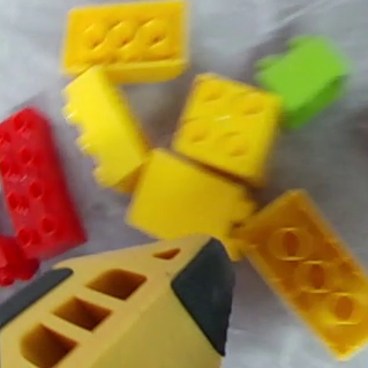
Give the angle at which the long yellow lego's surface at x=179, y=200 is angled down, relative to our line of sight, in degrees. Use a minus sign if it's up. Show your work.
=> Normal (right, down, forward): x=-0.28, y=-0.11, z=-0.96
Result: -4
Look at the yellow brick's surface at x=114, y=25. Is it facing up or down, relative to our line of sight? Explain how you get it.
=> Normal (right, down, forward): x=-0.24, y=-0.07, z=-0.97
Result: up
